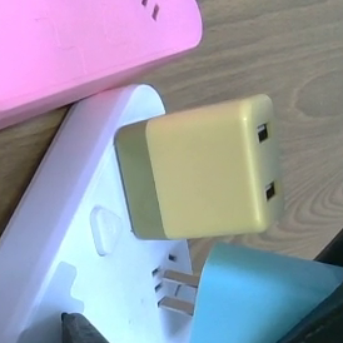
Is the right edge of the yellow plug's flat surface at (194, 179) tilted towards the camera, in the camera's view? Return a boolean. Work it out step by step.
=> Normal (right, down, forward): [-0.40, 0.19, -0.90]
Result: true
